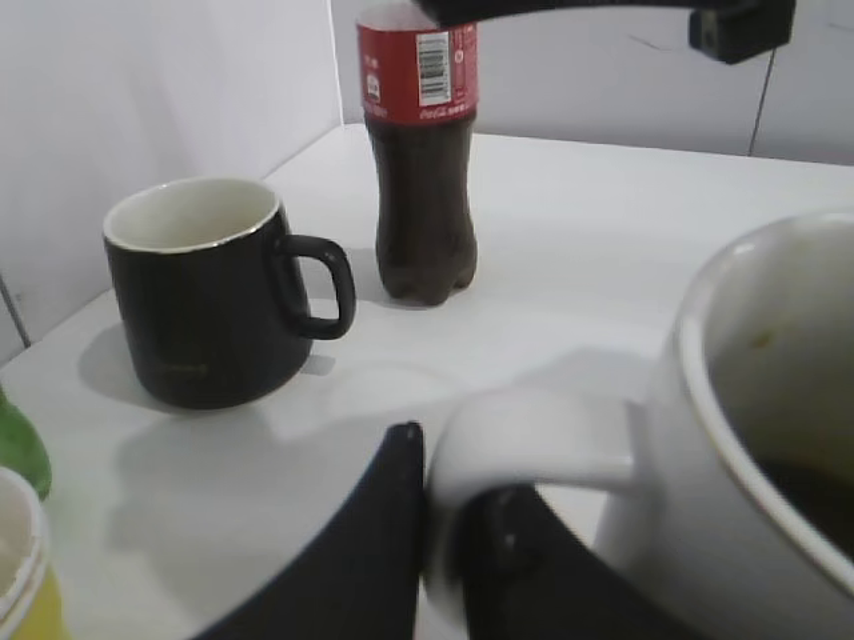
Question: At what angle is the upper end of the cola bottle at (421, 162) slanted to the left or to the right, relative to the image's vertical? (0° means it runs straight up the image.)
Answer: 3 deg to the left.

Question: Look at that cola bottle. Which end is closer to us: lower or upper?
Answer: The upper end.

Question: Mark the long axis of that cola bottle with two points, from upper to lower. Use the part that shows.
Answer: (412, 3) and (429, 305)

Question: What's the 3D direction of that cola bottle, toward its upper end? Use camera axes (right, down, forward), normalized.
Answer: (-0.04, -0.77, -0.63)

